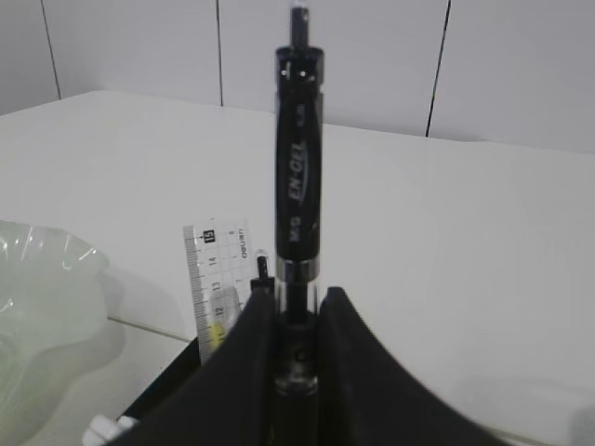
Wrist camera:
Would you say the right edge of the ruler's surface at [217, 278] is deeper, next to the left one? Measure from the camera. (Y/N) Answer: Y
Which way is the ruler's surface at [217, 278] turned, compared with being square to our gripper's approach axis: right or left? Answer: right
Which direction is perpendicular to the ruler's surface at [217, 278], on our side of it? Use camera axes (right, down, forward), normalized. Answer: (0.59, -0.06, -0.80)
